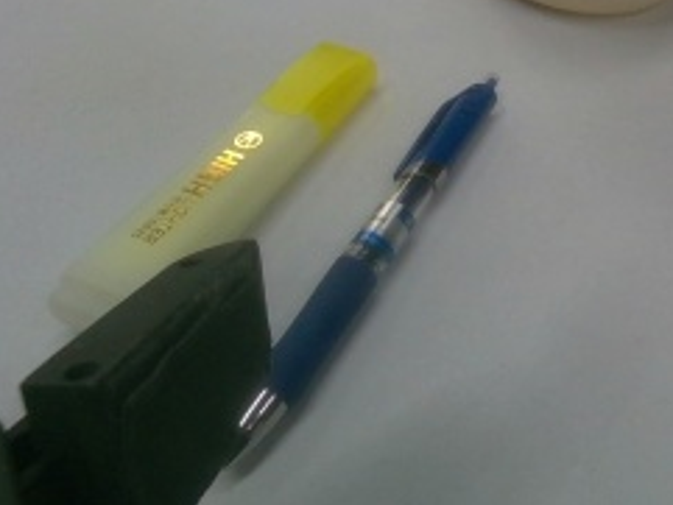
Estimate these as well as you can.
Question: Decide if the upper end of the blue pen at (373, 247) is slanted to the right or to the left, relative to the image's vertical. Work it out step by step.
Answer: Ends: upper (488, 74); lower (249, 435)
Result: to the right

